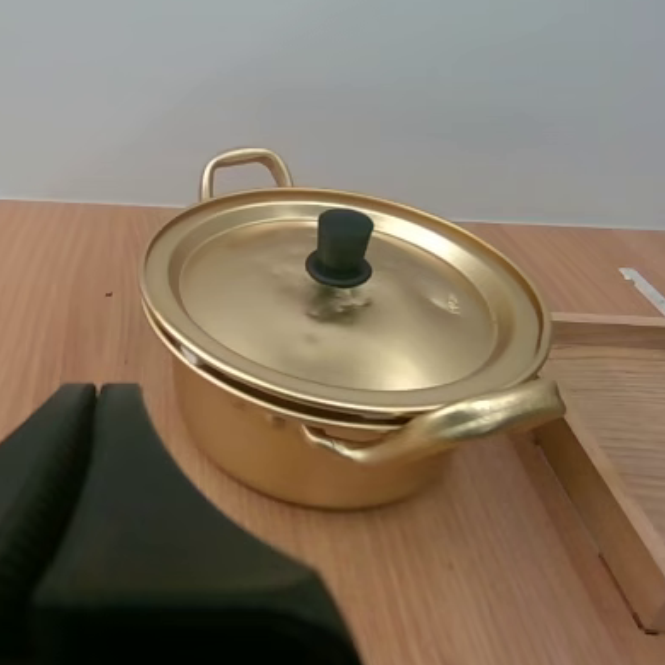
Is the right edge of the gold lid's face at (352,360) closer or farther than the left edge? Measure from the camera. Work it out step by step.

Normal (right, down, forward): [0.16, -0.79, -0.60]
Result: Farther

